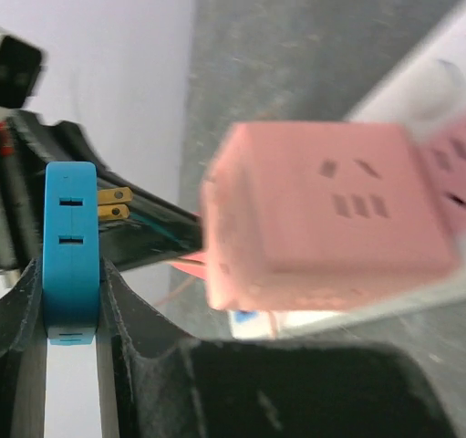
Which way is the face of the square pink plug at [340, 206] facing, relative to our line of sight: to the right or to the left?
To the right

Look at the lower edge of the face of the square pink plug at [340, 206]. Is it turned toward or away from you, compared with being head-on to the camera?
Toward me

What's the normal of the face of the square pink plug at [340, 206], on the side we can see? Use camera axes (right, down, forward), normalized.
(0.34, -0.33, -0.88)

